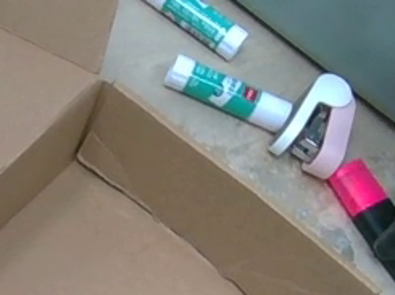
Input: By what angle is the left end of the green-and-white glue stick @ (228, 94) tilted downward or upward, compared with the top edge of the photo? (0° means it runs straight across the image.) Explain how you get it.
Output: Ends: left (170, 68); right (287, 120)
Result: Up by 24°.
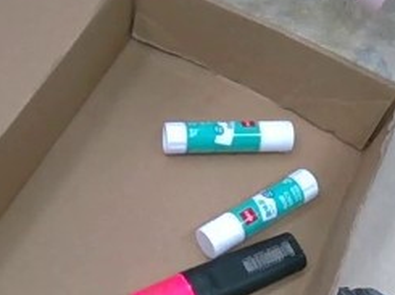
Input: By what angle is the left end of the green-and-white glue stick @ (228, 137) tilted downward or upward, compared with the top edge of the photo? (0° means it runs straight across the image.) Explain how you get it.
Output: Ends: left (163, 139); right (294, 136)
Result: Down by 1°.
